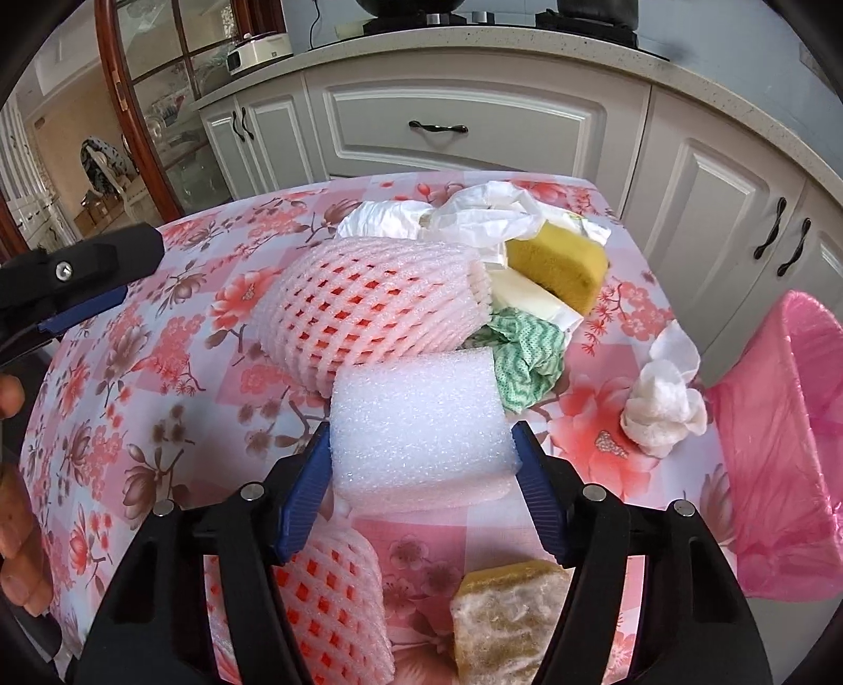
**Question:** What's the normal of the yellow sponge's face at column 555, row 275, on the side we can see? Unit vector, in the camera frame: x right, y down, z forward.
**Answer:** x=-0.66, y=0.58, z=-0.48

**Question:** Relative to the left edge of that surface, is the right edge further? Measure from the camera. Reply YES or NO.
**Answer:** NO

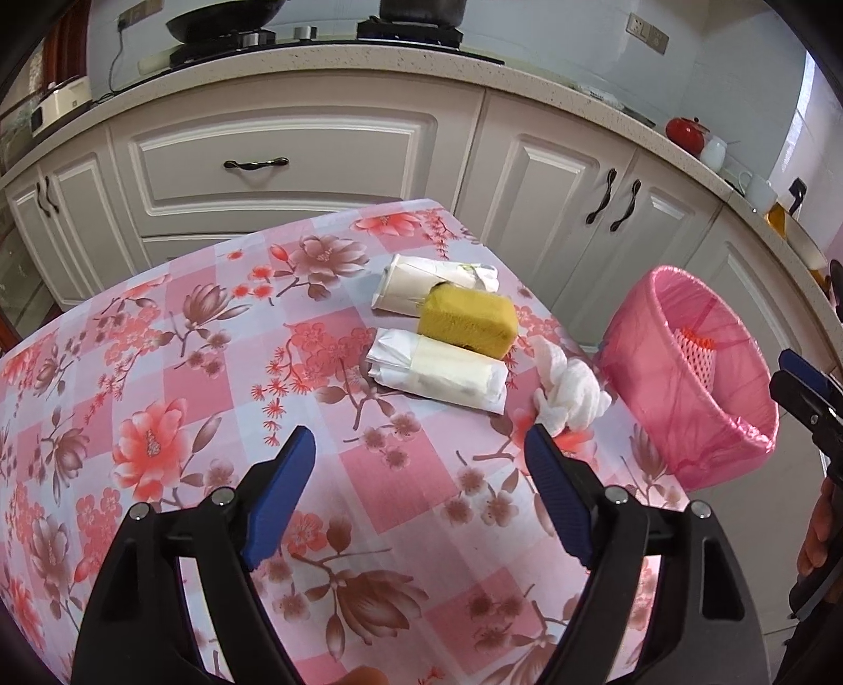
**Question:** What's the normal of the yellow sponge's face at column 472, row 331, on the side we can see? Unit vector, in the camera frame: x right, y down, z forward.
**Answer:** x=-0.14, y=0.70, z=-0.70

